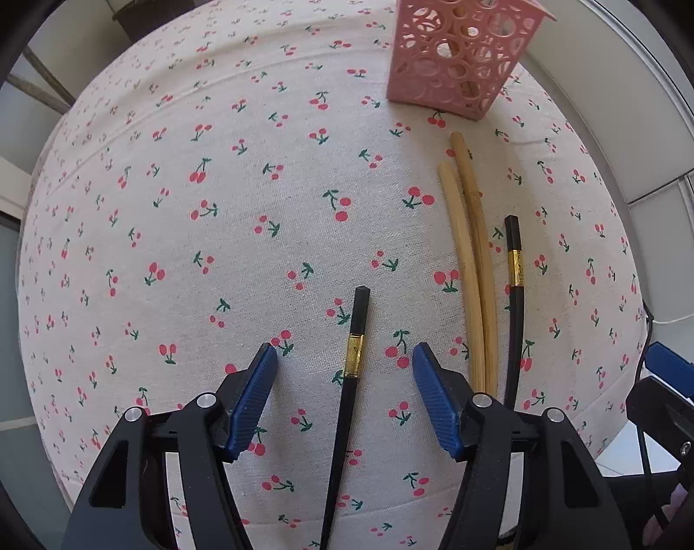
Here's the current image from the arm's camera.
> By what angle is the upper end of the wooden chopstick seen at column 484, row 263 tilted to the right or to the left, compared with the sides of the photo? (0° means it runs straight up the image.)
to the left by 8 degrees
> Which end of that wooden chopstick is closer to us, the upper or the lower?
the lower end
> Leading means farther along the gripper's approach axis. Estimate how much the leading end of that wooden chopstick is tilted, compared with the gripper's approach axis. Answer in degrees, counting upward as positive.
66
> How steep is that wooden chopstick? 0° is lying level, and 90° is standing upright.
0 degrees
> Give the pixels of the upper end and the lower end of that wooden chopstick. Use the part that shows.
column 454, row 132 and column 490, row 397
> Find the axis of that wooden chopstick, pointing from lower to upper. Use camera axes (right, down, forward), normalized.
x=-0.05, y=-0.98, z=0.17
